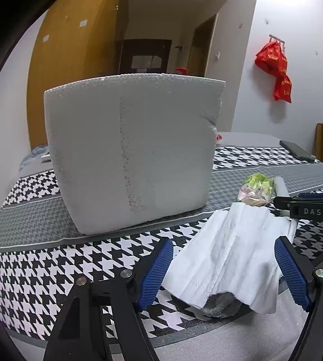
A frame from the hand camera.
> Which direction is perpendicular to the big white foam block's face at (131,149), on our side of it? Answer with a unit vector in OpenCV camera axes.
[0.29, 0.48, -0.83]
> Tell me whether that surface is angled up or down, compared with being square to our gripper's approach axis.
down
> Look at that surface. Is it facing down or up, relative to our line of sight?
down
